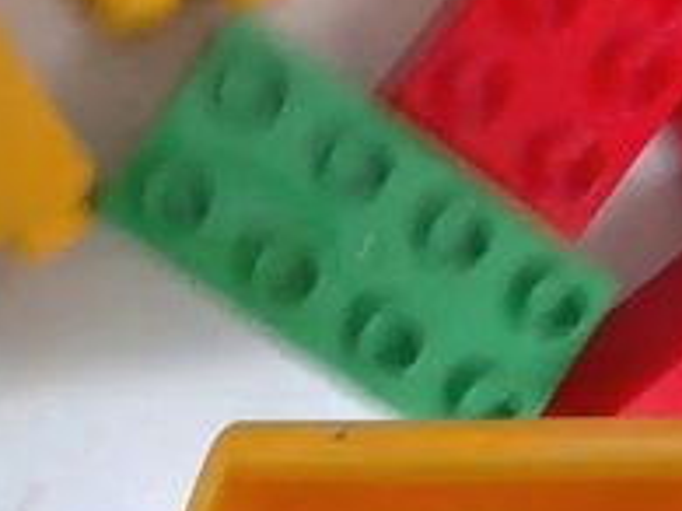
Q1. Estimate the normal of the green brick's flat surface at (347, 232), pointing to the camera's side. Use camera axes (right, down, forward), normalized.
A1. x=0.19, y=0.06, z=-0.98

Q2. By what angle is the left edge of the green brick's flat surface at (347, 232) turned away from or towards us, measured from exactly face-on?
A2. Towards by 11°

